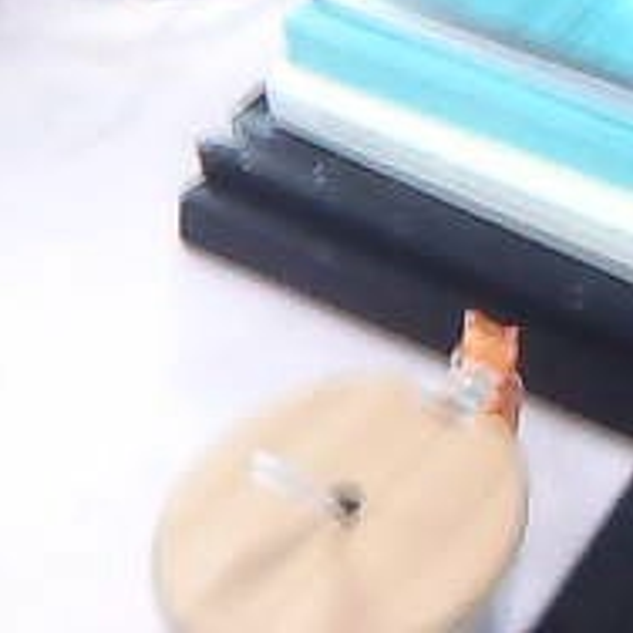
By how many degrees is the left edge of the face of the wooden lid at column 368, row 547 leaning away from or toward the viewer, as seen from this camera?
7 deg away
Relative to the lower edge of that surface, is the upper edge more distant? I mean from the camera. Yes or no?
yes
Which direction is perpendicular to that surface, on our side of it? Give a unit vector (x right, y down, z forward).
(-0.10, -0.71, -0.69)
